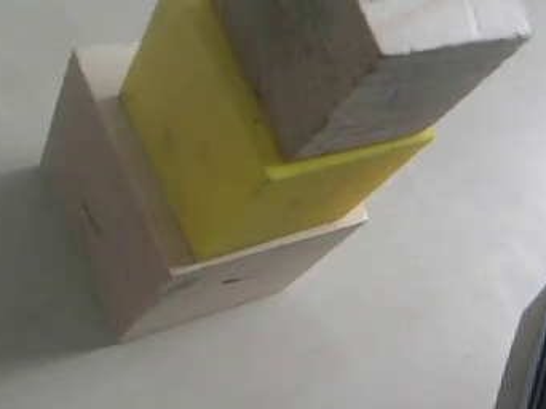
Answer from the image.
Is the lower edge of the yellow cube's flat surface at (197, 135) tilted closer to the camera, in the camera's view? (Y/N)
N
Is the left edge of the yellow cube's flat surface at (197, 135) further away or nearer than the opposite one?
further away
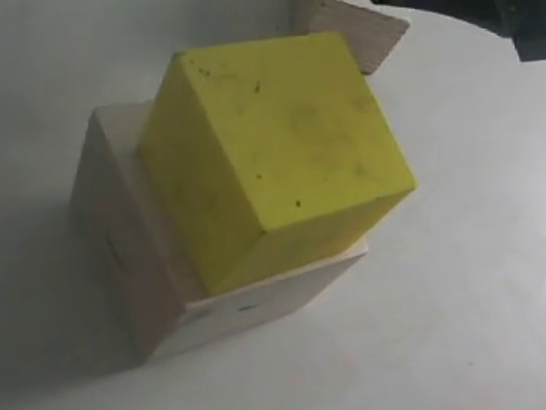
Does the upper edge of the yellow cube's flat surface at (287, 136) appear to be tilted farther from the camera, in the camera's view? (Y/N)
Y
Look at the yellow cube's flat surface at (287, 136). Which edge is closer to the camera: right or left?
left
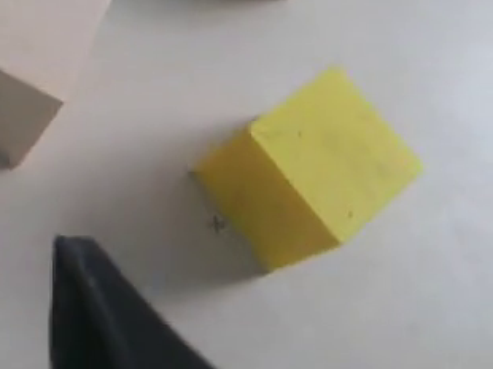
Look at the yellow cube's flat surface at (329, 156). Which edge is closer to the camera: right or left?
left
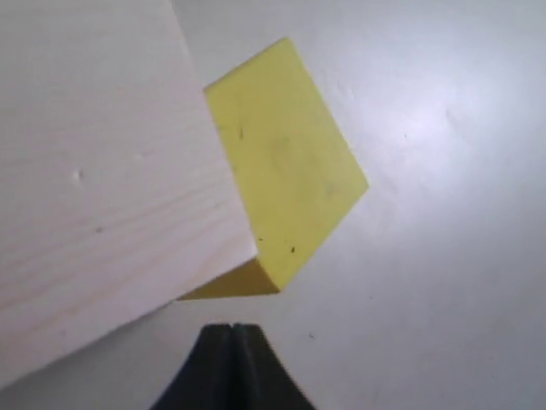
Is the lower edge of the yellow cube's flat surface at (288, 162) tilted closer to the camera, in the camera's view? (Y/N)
Y
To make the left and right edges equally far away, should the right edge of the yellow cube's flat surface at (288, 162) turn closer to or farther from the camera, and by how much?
turn it 45 degrees closer to the camera
